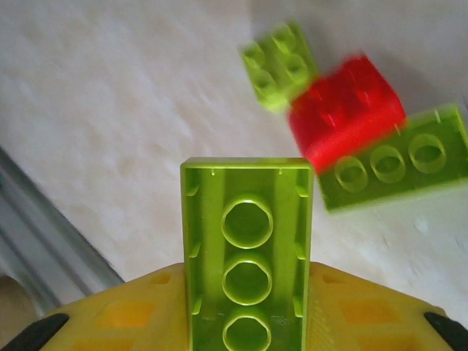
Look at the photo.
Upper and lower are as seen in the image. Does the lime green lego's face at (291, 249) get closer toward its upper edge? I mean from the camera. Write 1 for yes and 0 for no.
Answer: 1
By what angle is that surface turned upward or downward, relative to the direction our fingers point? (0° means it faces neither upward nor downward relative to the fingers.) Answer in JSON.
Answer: {"direction": "up", "degrees": 21}
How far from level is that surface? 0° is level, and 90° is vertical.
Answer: 19 degrees.
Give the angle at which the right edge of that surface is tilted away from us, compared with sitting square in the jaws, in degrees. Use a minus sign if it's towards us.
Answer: -5
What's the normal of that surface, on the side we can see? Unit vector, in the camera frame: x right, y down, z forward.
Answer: (-0.11, 0.12, -0.99)
